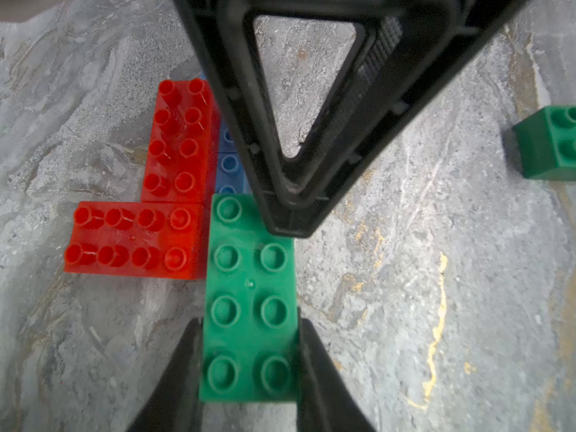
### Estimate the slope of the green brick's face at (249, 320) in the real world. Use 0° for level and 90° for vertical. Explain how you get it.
Normal (right, down, forward): x=0.12, y=-0.31, z=-0.94
Up: x=0.02, y=-0.20, z=-0.98
Result: 9 degrees

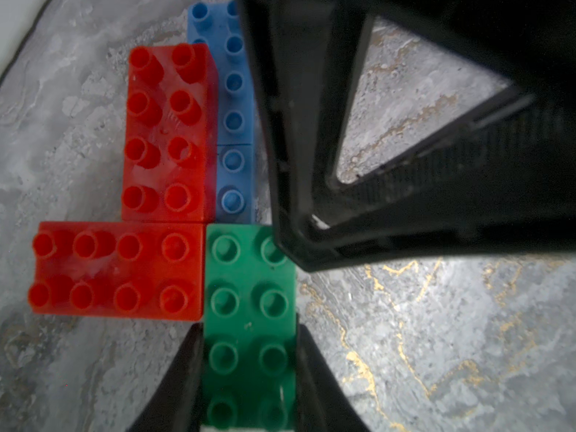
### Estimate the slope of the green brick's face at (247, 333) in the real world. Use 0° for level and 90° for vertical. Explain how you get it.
Normal (right, down, forward): x=0.07, y=-0.07, z=-1.00
Up: x=0.06, y=-0.03, z=-1.00
Result: 2 degrees

